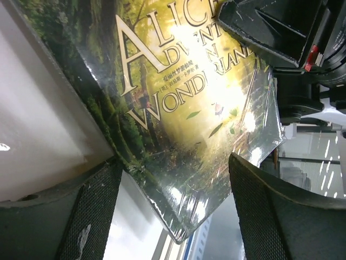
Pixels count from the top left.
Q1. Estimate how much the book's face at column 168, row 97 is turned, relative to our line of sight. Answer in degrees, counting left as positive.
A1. -33

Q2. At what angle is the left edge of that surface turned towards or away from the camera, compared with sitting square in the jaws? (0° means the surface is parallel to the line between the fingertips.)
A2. towards the camera by 35°

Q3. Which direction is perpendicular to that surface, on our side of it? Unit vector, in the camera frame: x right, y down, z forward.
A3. [0.56, 0.22, -0.80]

